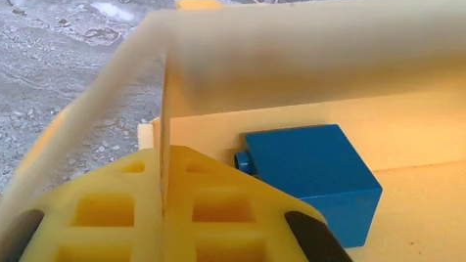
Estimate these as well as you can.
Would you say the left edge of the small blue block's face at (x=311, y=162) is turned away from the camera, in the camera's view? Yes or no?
no
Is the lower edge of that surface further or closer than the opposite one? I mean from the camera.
closer
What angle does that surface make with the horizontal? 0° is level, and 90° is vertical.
13 deg
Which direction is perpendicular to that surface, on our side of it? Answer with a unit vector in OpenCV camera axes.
(0.10, -0.73, -0.67)
